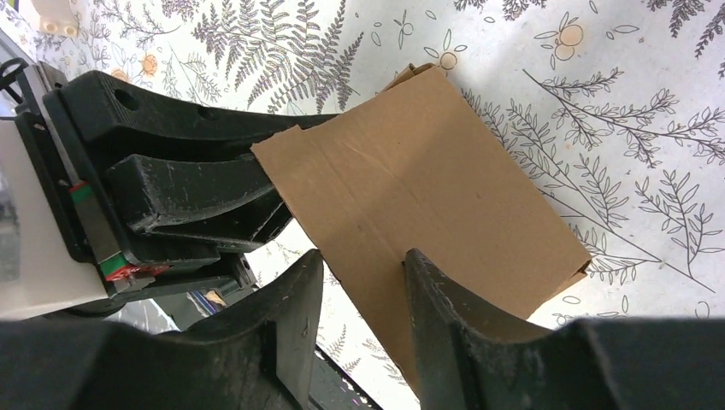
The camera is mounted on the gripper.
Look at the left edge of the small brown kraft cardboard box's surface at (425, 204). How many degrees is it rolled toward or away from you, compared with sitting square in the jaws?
16° toward me.
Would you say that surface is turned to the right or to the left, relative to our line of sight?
To the right.
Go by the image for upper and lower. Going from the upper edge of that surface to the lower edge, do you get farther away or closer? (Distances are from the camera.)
Closer.
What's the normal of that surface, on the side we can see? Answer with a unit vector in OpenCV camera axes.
[0.25, -0.35, -0.90]
